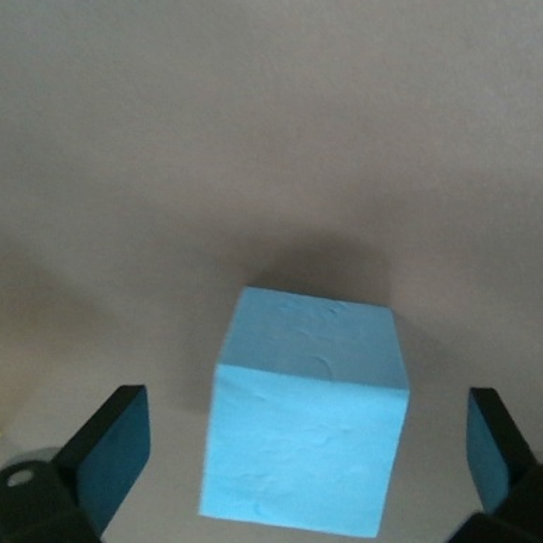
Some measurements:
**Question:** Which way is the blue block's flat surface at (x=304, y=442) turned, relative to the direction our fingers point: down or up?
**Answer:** Down.

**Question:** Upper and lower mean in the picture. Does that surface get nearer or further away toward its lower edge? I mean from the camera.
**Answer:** Further away.

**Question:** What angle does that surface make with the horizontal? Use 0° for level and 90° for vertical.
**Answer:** 2 degrees.

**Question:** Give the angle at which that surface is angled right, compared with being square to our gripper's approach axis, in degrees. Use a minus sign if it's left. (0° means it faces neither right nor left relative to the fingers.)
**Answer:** 1

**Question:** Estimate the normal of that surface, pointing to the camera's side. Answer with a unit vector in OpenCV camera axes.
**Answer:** x=-0.10, y=0.34, z=-0.93

